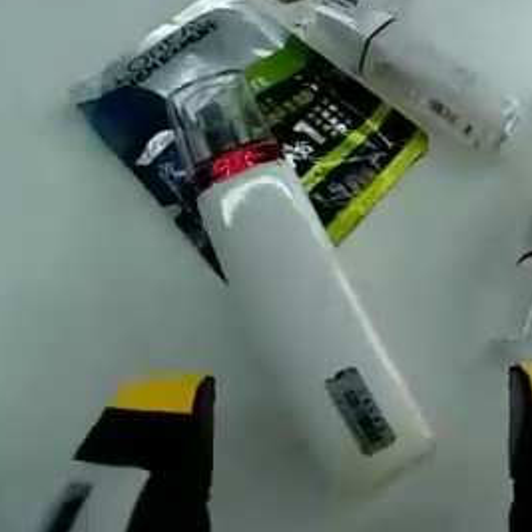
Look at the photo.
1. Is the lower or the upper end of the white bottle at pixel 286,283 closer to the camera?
The lower end.
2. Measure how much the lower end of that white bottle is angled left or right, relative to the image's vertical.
25° right.
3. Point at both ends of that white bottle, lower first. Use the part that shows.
387,479 and 202,77
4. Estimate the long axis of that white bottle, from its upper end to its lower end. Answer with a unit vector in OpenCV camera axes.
x=0.38, y=0.89, z=-0.25
